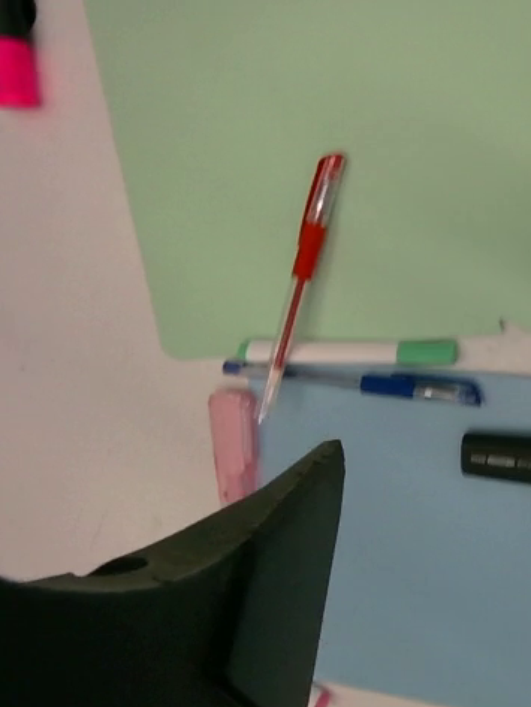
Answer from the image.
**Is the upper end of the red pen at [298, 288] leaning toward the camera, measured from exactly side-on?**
Yes

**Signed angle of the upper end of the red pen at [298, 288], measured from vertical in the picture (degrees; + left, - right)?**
-15

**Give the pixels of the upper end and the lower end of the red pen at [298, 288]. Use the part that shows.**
[335, 152] and [262, 422]

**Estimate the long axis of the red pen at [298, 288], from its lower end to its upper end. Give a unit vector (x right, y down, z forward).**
x=0.23, y=-0.91, z=-0.34

